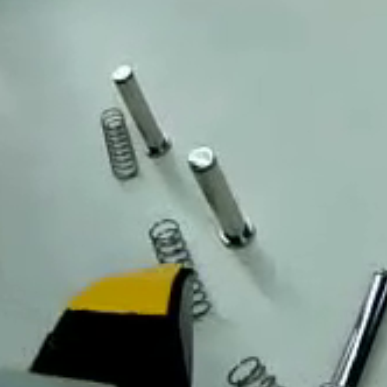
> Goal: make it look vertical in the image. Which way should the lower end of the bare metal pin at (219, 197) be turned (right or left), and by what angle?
Turn it left by 26°
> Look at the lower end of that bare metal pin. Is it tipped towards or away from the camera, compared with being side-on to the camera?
Away
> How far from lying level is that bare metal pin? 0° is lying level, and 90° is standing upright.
90°
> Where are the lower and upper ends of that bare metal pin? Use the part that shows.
(243, 245) and (196, 148)
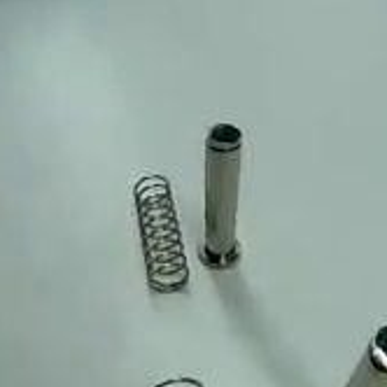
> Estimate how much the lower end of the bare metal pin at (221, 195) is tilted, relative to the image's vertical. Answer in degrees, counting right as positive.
-1
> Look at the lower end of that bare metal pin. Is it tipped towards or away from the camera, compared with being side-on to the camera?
Away
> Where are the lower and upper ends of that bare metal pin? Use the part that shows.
(220, 267) and (223, 124)
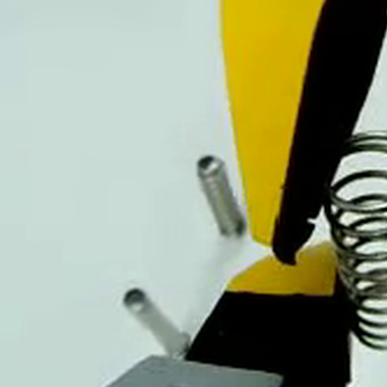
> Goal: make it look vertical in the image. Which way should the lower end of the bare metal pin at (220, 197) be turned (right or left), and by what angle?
Turn it left by 22°
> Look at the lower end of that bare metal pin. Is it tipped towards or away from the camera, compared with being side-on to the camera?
Away
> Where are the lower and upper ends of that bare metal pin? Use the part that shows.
(237, 237) and (205, 156)
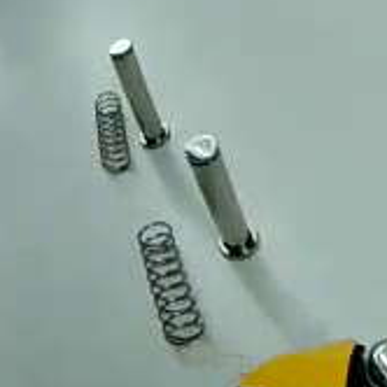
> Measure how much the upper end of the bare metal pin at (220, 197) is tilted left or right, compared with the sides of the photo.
Left by 21°
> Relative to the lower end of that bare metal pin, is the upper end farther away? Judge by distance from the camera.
No
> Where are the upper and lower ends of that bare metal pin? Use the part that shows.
(198, 135) and (245, 257)
